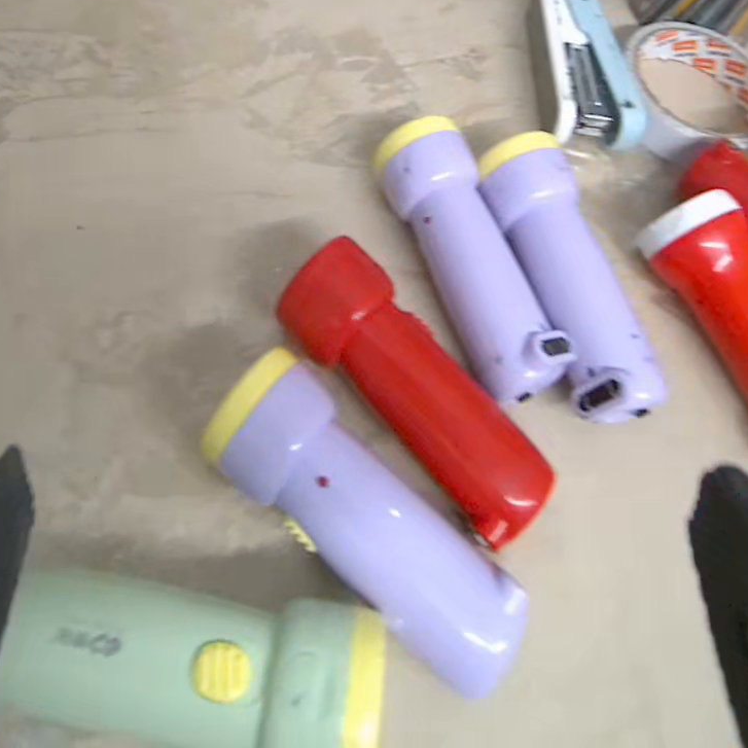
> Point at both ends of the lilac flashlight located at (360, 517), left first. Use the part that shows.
(231, 389) and (509, 666)
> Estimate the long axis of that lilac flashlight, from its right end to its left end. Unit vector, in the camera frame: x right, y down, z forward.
[-0.77, -0.64, 0.01]
